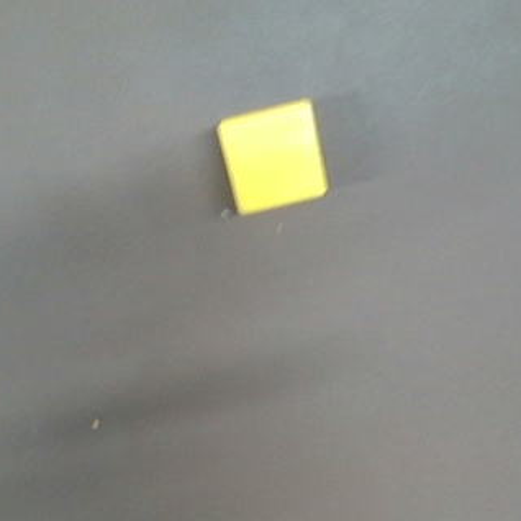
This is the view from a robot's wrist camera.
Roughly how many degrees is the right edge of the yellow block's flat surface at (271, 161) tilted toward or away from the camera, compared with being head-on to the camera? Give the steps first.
Normal (right, down, forward): x=-0.01, y=0.21, z=-0.98
Result: 1 degree away
